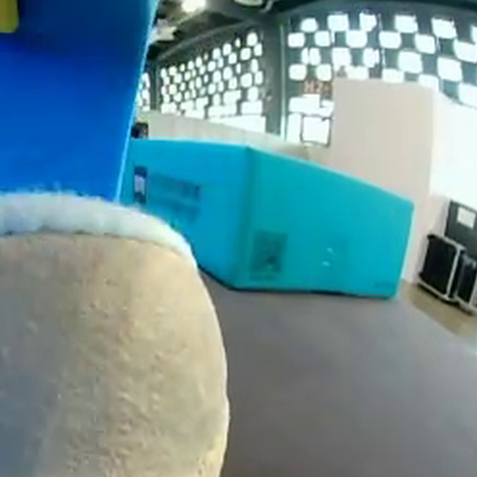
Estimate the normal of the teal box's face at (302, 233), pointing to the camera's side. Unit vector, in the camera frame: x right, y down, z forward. [0.55, 0.25, -0.80]
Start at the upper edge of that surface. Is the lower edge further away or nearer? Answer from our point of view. further away
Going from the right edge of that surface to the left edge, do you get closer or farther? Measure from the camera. closer
